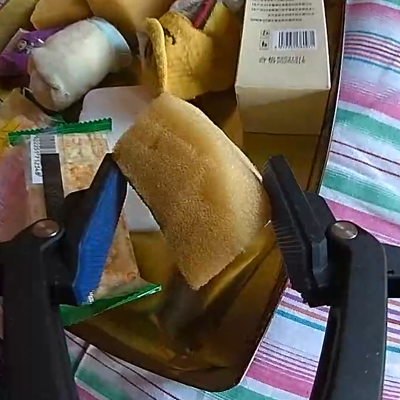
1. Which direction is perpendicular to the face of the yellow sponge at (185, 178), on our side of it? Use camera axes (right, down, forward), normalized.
[-0.35, -0.07, -0.94]
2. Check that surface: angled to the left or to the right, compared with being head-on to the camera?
left
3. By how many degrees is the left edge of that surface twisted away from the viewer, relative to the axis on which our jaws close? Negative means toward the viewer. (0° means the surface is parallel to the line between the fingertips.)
22
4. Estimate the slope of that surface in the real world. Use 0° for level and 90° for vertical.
17°
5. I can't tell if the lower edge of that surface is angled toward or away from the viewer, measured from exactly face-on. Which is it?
toward
